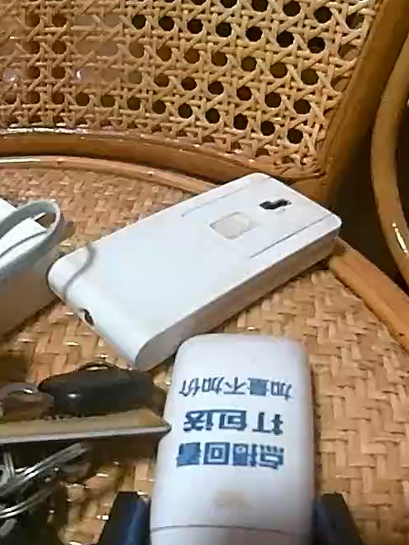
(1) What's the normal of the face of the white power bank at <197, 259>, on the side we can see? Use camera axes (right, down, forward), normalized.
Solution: x=0.10, y=-0.74, z=-0.67
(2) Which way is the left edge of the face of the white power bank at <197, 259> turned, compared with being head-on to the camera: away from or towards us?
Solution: towards
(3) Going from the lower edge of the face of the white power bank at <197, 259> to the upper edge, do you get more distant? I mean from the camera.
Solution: yes
